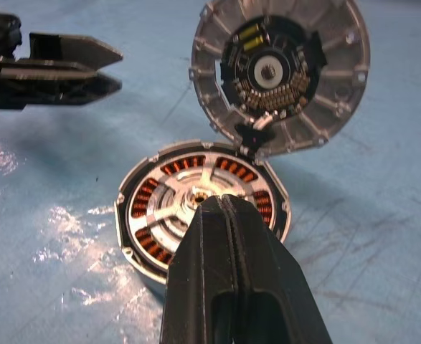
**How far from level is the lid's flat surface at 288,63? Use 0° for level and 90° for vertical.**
72°

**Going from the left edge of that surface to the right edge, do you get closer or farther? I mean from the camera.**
closer

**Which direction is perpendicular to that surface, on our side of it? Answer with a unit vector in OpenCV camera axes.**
x=-0.56, y=0.41, z=-0.73

